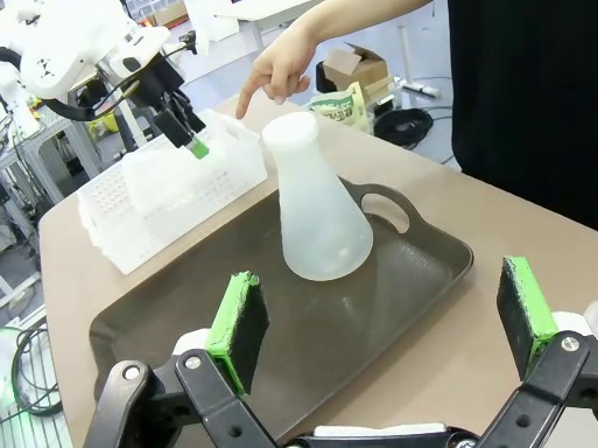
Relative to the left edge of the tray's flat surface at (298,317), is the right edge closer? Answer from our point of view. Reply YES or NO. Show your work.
Normal (right, down, forward): (-0.30, -0.72, -0.63)
Result: YES
